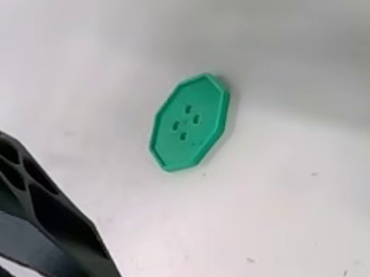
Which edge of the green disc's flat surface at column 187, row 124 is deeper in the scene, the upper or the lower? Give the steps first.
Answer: Normal (right, down, forward): (-0.69, -0.37, -0.62)
Result: Upper.
